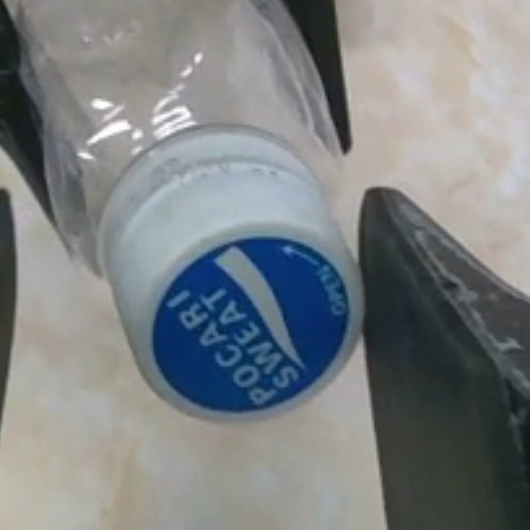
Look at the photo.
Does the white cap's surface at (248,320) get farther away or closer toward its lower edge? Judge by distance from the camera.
Farther away
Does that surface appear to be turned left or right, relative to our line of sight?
Right
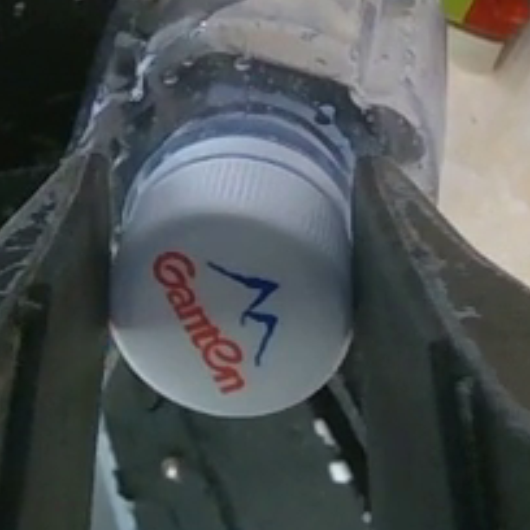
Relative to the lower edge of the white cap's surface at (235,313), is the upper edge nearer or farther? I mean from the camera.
Nearer
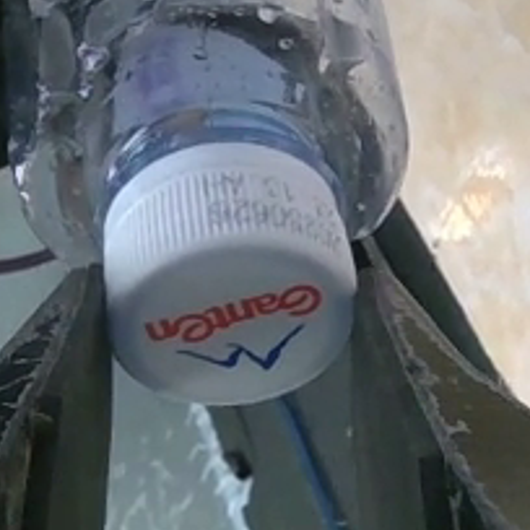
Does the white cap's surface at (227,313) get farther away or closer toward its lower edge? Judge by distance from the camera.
Farther away
